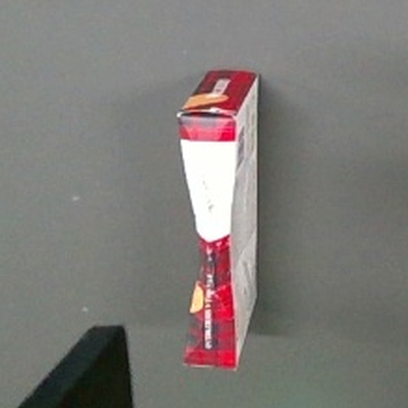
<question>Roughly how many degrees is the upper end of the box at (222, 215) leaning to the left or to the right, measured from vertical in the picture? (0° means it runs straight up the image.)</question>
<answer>2 degrees to the left.</answer>
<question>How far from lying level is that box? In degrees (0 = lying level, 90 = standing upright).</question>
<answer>2 degrees.</answer>
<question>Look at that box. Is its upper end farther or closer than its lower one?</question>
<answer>Closer.</answer>
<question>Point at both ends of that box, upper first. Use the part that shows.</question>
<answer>(219, 69) and (227, 368)</answer>
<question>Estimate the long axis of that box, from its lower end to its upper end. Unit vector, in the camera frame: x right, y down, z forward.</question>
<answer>(-0.04, -0.91, -0.41)</answer>
